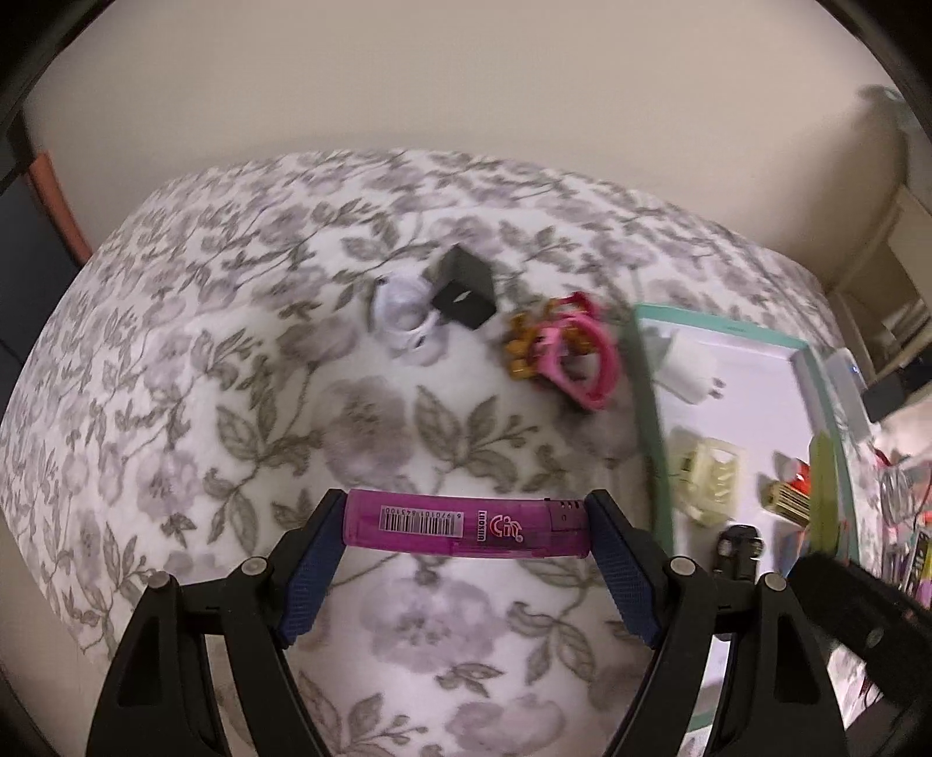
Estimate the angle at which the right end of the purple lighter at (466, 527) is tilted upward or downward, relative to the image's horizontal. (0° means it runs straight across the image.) down by 2 degrees
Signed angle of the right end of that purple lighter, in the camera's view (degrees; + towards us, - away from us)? -1
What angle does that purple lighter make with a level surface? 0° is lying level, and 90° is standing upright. 0 degrees
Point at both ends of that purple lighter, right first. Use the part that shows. (590, 527) and (344, 517)
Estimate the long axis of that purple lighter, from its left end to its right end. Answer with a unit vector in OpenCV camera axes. [1.00, 0.05, 0.00]
